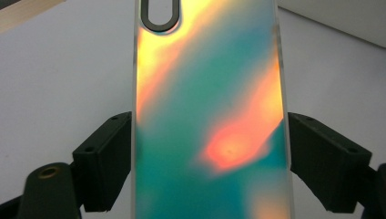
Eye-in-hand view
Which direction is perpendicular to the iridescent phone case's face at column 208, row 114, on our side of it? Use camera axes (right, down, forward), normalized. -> [0.03, -0.16, -0.99]
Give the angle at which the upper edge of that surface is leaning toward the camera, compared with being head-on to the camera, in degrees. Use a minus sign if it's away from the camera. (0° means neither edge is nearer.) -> -8
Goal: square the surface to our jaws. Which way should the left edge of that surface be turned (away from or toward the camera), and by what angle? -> Turn it away from the camera by 2°
